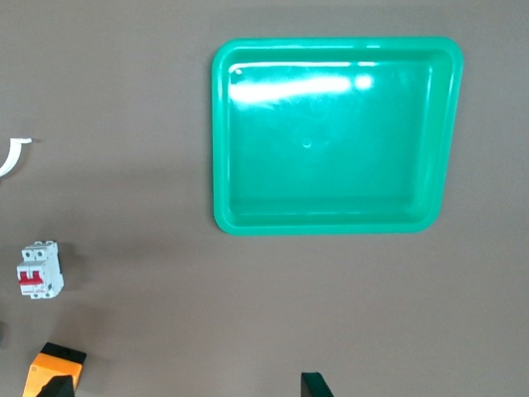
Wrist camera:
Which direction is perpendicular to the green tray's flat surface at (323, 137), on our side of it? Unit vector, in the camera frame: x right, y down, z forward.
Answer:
(0.14, 0.19, -0.97)
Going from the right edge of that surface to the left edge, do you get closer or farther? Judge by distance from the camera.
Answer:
closer
